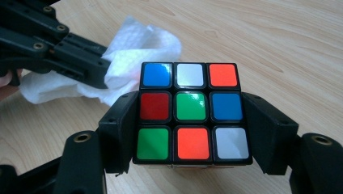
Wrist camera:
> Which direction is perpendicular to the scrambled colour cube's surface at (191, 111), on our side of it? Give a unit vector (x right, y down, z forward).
x=0.01, y=-0.41, z=-0.91
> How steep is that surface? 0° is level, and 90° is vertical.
12 degrees.
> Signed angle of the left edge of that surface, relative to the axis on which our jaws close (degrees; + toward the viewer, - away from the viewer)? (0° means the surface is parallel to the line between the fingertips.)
0
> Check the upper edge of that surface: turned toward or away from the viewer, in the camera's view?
Away.
